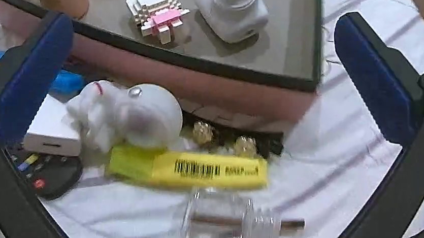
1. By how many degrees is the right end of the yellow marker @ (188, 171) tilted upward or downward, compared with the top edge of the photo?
5 degrees down
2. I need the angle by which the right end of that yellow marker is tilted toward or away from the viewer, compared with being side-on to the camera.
1 degree away
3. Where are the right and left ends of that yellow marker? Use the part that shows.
(267, 172) and (109, 159)
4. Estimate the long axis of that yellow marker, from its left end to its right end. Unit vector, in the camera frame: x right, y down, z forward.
(0.99, 0.07, 0.08)
